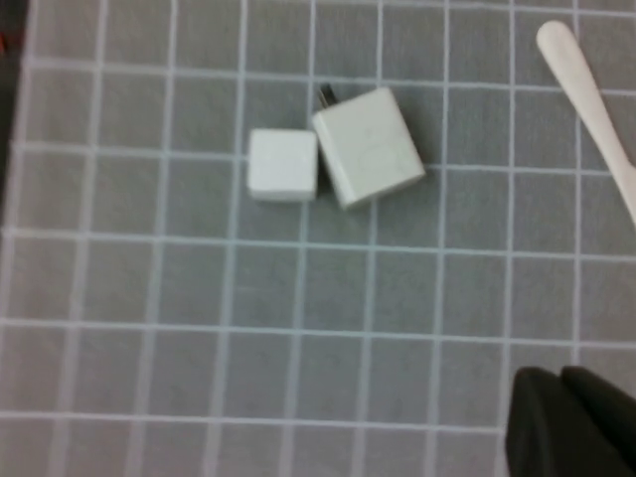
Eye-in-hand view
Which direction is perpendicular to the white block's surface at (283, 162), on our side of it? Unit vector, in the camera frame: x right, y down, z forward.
[0.06, -0.12, -0.99]
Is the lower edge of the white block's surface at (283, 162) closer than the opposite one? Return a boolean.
True
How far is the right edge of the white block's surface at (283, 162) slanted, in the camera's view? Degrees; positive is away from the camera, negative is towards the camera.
0
